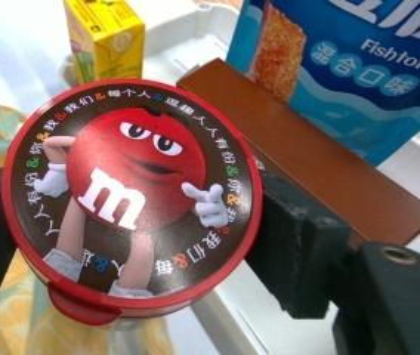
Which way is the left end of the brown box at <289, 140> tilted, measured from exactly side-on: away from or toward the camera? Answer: Away
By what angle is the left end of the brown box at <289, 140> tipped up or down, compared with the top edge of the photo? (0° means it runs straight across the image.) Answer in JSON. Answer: {"direction": "up", "degrees": 38}
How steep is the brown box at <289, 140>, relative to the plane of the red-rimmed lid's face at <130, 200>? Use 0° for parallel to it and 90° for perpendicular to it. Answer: 6°
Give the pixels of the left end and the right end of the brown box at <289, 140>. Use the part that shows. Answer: <191, 64> and <414, 237>
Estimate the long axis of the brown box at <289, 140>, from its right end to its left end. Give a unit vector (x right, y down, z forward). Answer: (-0.67, -0.69, 0.27)
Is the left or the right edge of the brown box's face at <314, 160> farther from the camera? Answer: Right
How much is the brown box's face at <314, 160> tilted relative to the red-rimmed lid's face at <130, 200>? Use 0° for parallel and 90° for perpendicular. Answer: 7°
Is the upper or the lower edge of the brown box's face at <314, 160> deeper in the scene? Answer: Upper
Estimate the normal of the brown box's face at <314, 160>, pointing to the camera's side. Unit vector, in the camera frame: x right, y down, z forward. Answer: (0.18, -0.50, -0.85)
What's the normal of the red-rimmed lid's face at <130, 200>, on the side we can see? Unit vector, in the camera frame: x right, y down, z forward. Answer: (0.29, -0.45, -0.85)
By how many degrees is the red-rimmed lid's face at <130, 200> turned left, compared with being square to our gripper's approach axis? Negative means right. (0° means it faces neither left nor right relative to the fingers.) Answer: 0
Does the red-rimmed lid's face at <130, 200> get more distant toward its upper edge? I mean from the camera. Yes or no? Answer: Yes
